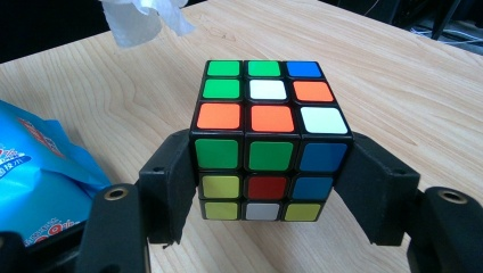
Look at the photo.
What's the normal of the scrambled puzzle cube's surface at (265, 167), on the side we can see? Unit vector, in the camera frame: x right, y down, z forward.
(0.00, 0.62, -0.78)
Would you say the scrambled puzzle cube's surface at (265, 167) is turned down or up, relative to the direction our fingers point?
down
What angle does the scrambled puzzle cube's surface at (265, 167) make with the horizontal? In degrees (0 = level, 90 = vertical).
81°
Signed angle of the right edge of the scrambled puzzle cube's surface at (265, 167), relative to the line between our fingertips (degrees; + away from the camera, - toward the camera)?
0
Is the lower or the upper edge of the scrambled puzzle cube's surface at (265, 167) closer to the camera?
the upper edge
